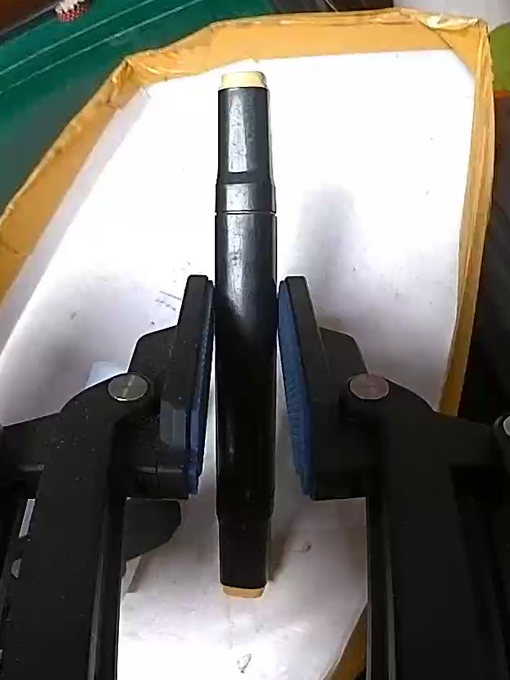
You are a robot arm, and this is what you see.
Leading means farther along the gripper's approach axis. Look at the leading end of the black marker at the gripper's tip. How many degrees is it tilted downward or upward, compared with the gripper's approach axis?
65 degrees up

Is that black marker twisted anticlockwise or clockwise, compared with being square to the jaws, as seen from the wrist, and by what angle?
0 degrees

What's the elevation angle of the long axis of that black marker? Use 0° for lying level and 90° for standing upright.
32 degrees

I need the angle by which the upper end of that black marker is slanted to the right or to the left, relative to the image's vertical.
1 degree right

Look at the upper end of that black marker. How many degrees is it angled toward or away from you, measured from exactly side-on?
11 degrees toward

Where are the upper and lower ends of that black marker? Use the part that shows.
(249,72) and (243,595)

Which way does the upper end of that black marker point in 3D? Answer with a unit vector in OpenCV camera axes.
x=0.01, y=-0.99, z=-0.15

